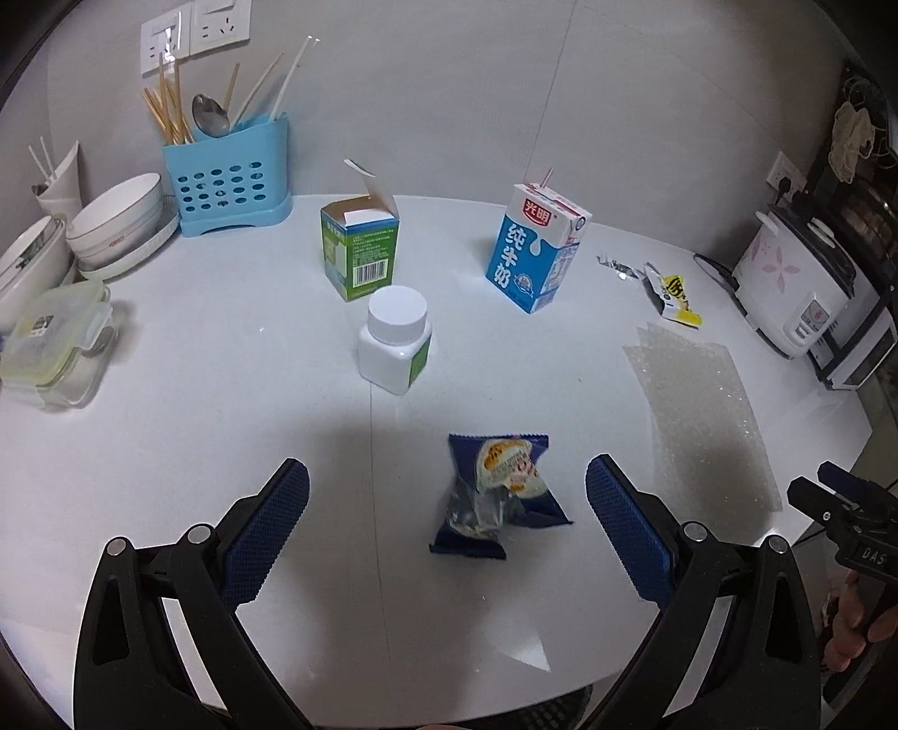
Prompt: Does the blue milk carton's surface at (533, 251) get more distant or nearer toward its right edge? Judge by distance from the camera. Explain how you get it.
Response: Normal (right, down, forward): [-0.75, 0.41, -0.51]
Result: nearer

